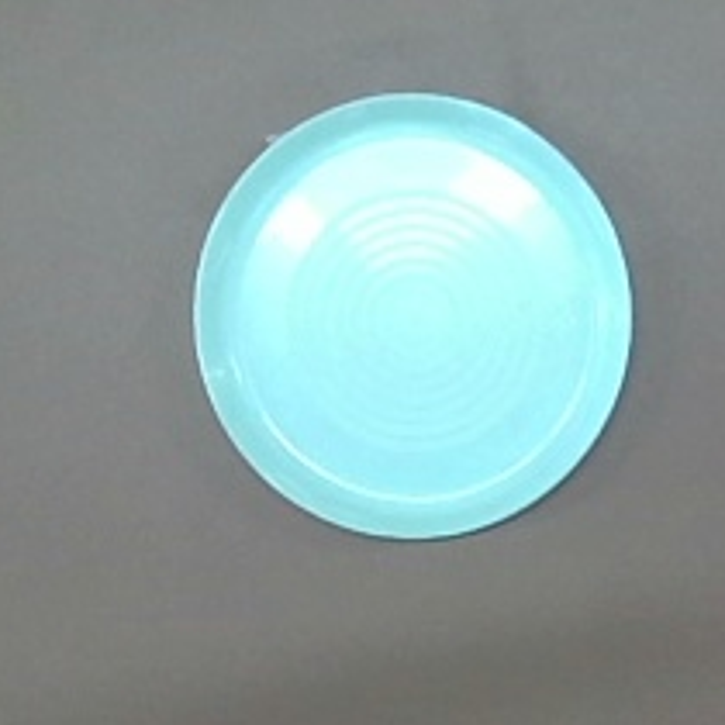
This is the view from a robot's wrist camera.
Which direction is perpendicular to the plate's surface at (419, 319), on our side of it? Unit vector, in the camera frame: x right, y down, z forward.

[-0.08, -0.01, -1.00]

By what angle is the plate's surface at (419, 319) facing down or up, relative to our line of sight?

Up by 2 deg

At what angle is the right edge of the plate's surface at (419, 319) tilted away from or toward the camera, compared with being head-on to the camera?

Toward the camera by 2 deg

